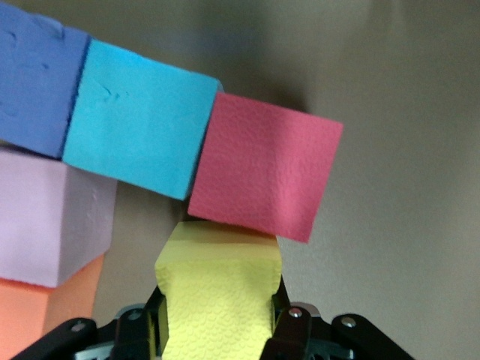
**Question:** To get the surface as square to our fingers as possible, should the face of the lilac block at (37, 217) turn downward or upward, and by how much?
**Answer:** 0 degrees

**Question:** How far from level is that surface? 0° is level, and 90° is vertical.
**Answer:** 2 degrees

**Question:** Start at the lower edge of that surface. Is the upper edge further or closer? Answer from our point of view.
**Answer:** Closer

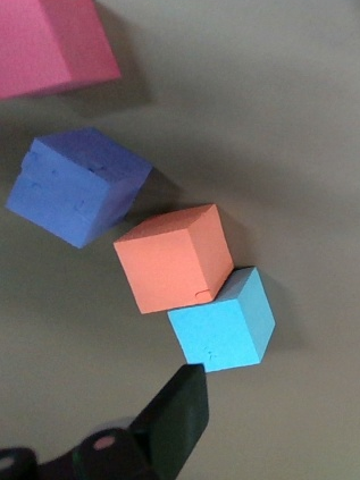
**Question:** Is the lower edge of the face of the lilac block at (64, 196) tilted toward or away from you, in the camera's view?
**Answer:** Away

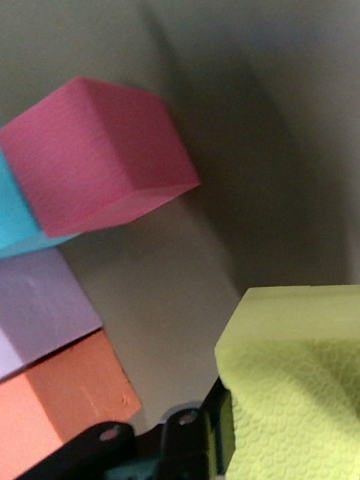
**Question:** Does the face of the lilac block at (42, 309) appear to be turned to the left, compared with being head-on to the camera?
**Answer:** No

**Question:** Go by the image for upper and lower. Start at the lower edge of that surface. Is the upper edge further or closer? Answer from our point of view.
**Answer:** Further

